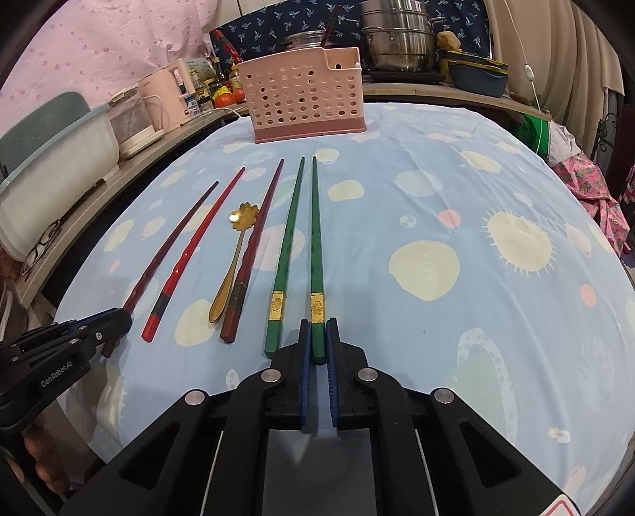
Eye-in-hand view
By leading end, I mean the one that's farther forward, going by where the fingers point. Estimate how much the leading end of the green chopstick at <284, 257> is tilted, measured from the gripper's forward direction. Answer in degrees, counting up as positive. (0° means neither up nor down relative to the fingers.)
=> 33
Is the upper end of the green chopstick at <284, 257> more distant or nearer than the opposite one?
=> more distant
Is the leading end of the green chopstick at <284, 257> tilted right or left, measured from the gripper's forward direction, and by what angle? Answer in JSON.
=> {"direction": "right", "degrees": 2}
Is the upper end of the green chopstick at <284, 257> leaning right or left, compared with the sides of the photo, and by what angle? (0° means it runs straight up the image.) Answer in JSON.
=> {"direction": "right", "degrees": 10}
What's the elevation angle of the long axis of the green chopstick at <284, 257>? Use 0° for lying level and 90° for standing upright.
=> 1 deg
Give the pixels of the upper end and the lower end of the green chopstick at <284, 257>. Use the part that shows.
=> <303, 157> and <269, 358>
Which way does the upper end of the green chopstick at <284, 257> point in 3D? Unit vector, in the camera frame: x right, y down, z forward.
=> (0.03, -0.71, 0.70)
